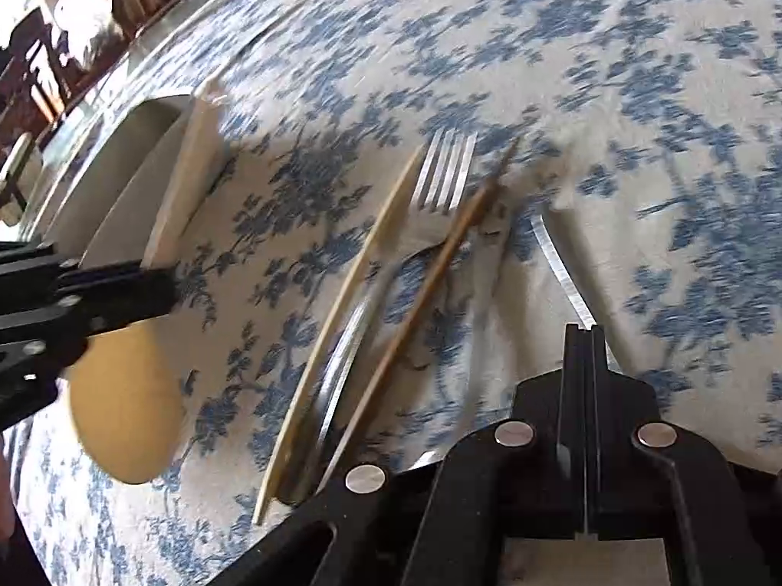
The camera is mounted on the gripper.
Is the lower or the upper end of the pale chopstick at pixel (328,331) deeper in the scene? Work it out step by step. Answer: Ends: upper (427,144); lower (256,525)
Axis, lower to upper (right, down, forward): (0.40, -0.85, 0.35)
Result: the upper end
